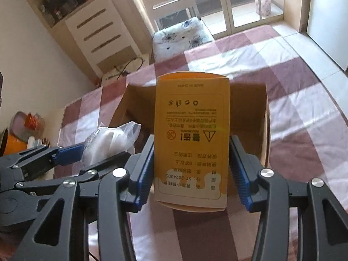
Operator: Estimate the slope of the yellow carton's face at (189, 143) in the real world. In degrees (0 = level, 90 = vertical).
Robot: 25°.
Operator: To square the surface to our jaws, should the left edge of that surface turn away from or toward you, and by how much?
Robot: Turn it 12° toward me.
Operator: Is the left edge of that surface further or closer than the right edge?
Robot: Further.
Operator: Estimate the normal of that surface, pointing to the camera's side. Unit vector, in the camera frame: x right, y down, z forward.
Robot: (-0.30, 0.03, -0.95)
